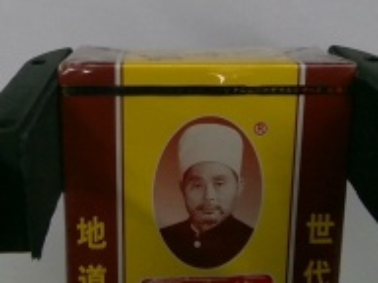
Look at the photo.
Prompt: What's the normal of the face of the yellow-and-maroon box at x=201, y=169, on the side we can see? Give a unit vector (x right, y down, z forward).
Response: x=0.11, y=0.31, z=-0.94

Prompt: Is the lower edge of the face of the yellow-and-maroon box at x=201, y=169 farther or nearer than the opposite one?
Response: farther

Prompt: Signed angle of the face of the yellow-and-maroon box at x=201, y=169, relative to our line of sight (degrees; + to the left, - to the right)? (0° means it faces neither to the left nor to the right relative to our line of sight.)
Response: -8

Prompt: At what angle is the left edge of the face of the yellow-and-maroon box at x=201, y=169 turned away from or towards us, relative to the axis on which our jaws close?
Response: towards us by 3 degrees

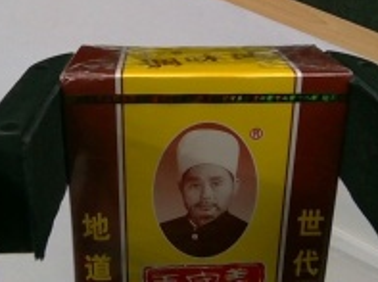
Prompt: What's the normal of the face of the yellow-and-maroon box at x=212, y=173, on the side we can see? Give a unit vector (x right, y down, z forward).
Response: x=0.08, y=0.45, z=-0.89

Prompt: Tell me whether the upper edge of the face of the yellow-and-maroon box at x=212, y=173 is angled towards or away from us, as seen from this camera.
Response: towards us

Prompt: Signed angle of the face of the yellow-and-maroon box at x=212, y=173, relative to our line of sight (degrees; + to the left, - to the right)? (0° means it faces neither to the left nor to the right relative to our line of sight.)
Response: -8

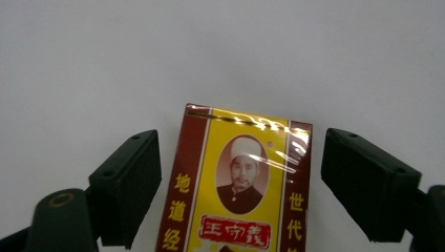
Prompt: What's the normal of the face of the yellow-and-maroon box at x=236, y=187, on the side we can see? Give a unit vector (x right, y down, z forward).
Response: x=0.04, y=-0.26, z=-0.97

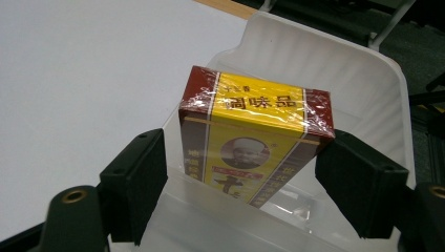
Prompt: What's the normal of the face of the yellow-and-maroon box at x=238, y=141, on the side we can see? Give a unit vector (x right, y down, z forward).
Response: x=-0.12, y=0.78, z=-0.61

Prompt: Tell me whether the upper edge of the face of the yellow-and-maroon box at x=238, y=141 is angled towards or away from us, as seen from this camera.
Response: towards us

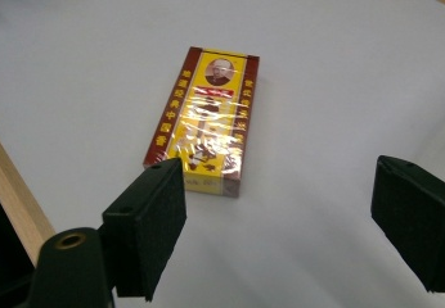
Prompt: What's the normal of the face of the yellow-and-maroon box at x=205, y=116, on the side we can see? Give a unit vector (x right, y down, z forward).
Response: x=0.00, y=-0.56, z=-0.83

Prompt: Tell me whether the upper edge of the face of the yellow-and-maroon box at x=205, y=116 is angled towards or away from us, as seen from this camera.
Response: away from us

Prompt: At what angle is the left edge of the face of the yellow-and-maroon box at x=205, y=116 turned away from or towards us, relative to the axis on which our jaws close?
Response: towards us by 5 degrees

